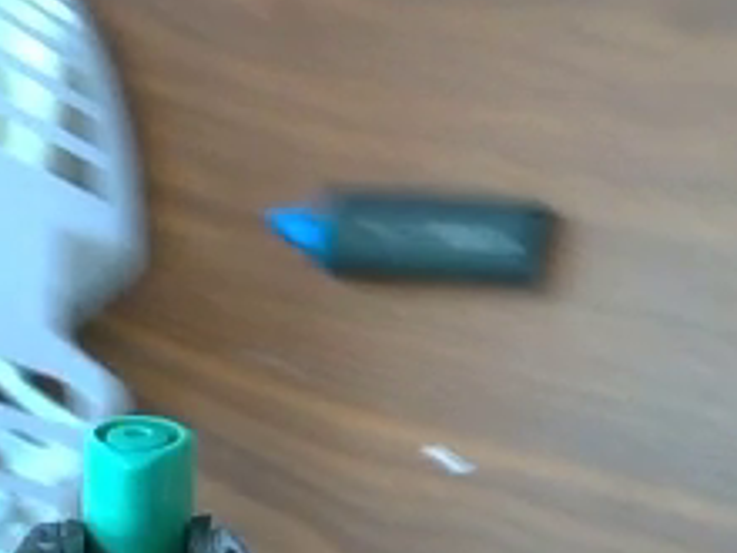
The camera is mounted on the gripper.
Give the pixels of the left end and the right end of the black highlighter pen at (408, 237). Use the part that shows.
(268, 229) and (553, 246)
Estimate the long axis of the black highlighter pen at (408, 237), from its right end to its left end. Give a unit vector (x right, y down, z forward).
[-0.80, -0.08, 0.60]
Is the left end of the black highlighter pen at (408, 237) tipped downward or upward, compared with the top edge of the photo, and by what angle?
Upward by 3°.
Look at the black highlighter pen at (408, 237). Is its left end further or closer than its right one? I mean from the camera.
Further.
